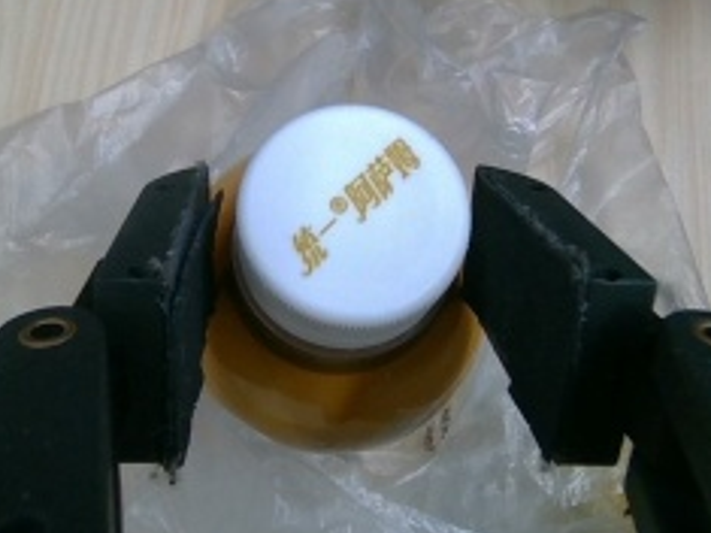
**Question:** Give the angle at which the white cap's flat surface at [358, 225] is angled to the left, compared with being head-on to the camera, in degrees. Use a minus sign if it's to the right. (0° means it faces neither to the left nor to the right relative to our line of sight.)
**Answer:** -9

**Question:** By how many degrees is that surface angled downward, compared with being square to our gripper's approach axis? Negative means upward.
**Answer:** -36

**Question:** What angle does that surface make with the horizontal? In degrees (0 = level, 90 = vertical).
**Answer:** 4 degrees

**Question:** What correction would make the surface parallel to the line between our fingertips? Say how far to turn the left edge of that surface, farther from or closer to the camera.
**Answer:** Turn it farther from the camera by 3 degrees

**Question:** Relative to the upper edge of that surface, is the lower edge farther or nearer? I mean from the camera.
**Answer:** Nearer

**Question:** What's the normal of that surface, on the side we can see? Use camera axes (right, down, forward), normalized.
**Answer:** x=0.15, y=-0.18, z=-0.97

